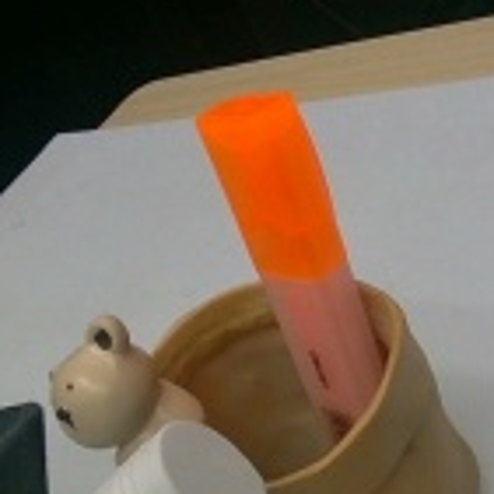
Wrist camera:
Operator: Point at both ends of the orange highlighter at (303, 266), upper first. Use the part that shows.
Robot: (244, 93) and (359, 430)
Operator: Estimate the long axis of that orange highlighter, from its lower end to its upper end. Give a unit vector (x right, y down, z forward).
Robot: (-0.33, -0.86, -0.39)
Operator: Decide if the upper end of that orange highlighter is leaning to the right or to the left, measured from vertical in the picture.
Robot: Left.
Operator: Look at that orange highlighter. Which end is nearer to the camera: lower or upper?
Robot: Upper.
